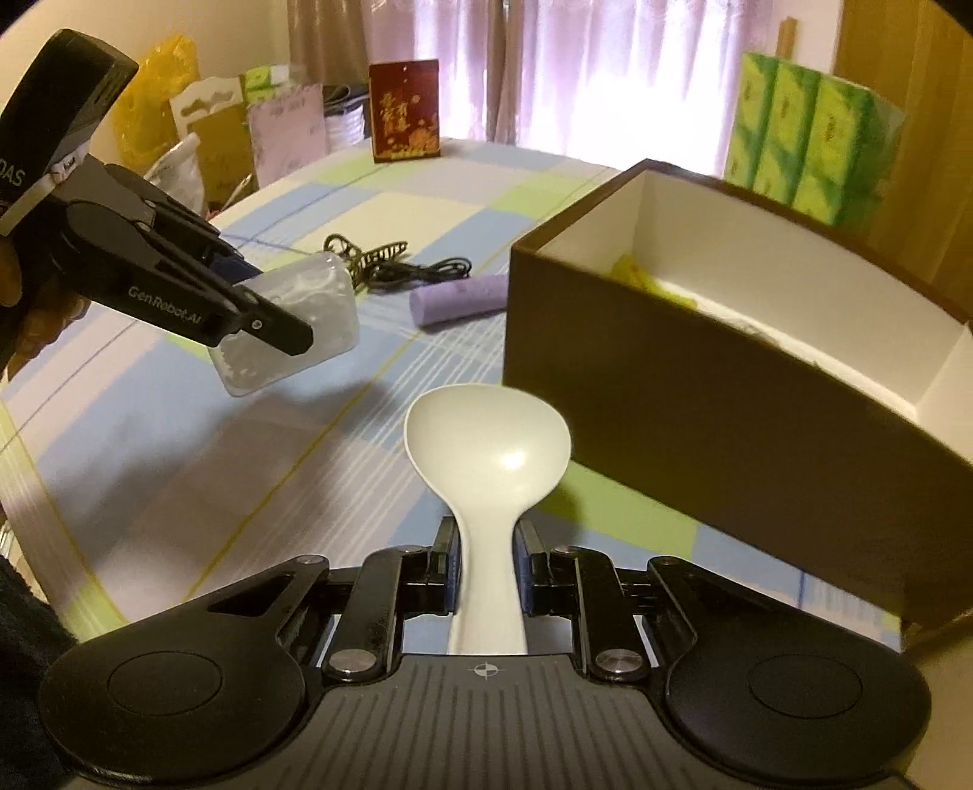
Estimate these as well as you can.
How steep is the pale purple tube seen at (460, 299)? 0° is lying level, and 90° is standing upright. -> 5°
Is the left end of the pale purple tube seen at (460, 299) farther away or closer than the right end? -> closer
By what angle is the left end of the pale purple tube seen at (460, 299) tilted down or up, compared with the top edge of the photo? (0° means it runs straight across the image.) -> 12° down
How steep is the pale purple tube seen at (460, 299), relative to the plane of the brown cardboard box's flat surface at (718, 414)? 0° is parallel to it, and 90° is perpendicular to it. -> 62°
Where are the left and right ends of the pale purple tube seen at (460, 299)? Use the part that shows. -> (410, 310) and (510, 289)
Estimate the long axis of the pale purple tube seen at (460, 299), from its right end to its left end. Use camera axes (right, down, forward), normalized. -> (-0.86, 0.28, -0.43)
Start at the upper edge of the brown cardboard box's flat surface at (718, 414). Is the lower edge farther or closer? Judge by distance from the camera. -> farther
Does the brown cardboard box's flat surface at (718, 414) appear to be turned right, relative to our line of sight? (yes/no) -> no
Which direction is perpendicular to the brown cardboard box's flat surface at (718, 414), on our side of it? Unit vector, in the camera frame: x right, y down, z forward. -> (-0.53, 0.59, -0.61)
